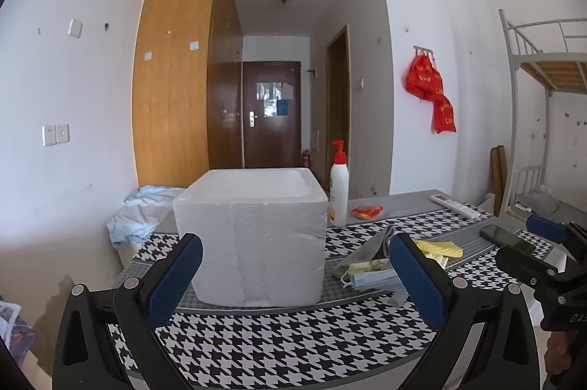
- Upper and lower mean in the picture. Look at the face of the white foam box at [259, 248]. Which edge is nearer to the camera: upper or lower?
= the upper edge
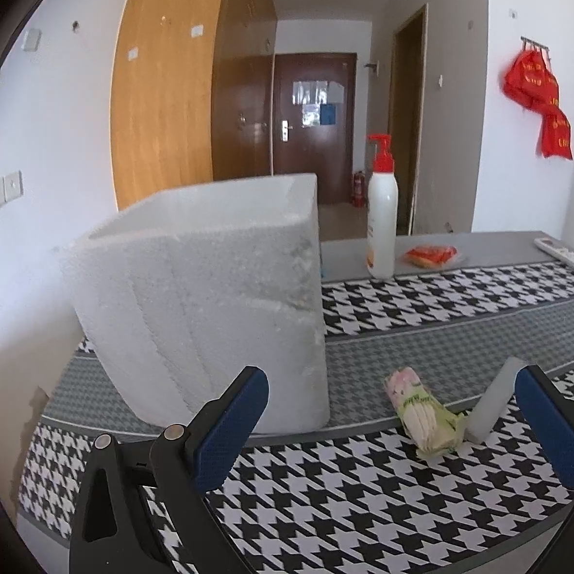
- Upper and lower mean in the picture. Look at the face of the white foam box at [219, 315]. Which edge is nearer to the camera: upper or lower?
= the upper edge
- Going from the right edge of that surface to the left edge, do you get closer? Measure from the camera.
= no
